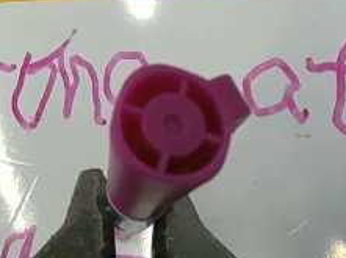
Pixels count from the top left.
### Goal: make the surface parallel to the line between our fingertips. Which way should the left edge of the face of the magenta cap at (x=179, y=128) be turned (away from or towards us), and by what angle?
Turn it 3° towards us.

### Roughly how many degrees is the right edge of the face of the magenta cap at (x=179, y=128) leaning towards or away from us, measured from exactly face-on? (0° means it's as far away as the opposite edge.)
1° away from us.

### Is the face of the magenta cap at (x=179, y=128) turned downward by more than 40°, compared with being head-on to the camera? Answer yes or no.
No.

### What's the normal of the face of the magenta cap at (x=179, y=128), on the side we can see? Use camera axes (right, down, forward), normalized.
(0.00, 0.35, -0.94)

